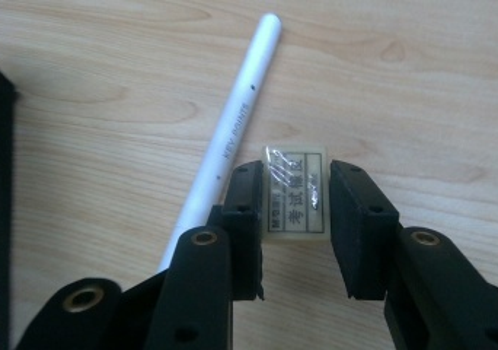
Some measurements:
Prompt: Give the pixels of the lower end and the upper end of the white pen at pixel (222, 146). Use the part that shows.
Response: (168, 273) and (277, 16)

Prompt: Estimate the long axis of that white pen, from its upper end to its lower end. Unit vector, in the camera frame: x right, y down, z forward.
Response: [-0.33, 0.88, -0.32]

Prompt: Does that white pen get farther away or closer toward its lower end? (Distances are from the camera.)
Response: Closer.

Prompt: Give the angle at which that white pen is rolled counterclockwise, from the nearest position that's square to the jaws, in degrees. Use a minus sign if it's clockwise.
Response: -23

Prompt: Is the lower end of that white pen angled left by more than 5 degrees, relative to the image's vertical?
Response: Yes.

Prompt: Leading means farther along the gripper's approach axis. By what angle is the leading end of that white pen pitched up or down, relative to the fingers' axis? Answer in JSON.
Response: {"direction": "up", "degrees": 51}

